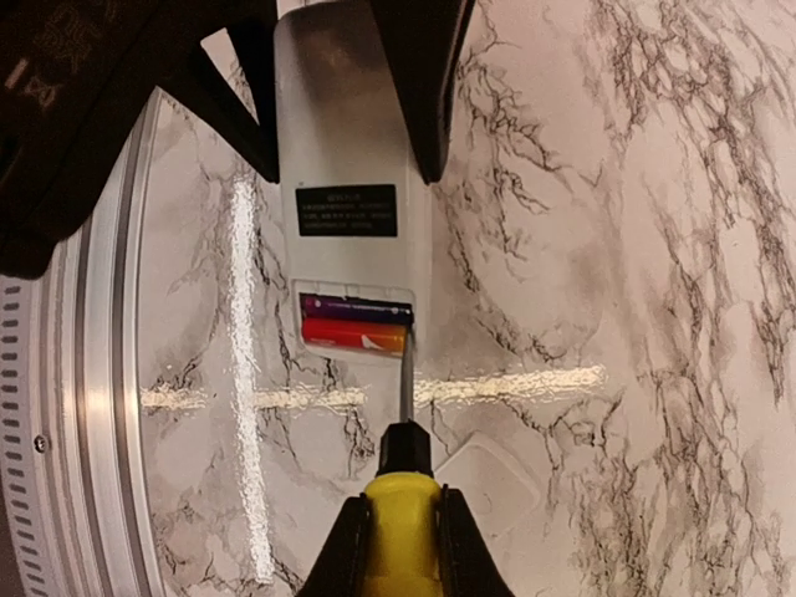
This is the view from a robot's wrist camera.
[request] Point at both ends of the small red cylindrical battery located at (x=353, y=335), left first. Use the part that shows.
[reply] (x=301, y=330) and (x=404, y=340)
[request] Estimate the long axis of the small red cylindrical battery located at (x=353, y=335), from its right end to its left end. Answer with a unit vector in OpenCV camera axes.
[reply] x=-0.95, y=-0.05, z=0.32
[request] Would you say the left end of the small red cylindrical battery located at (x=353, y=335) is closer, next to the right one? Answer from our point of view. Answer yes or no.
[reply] No.
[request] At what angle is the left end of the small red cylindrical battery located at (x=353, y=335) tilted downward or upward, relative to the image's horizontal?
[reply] 5 degrees upward.
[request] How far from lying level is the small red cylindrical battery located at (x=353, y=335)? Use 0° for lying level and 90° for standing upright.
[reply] 19 degrees.
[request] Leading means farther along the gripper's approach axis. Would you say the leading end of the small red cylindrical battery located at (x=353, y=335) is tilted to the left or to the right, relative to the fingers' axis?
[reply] To the left.
